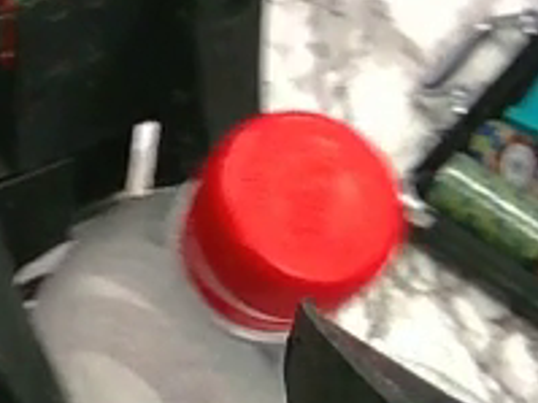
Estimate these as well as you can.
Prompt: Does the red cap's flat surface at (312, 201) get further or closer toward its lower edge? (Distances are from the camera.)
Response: closer

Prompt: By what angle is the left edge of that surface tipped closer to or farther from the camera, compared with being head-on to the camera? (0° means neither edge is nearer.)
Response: closer to the camera by 23 degrees

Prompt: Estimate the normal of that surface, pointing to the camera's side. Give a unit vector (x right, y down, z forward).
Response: x=0.33, y=-0.34, z=-0.88

